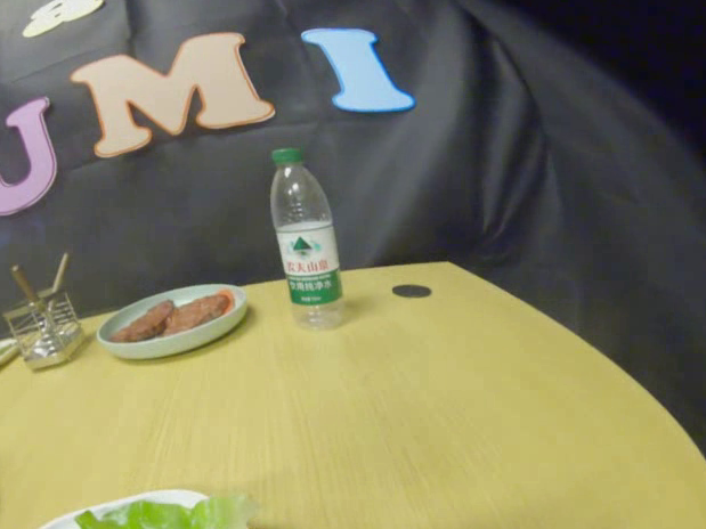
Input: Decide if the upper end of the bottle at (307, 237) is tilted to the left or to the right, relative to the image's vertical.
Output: left
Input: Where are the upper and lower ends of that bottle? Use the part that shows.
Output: (285, 148) and (322, 328)
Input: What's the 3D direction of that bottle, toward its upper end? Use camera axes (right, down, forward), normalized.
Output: (-0.11, -0.99, -0.11)
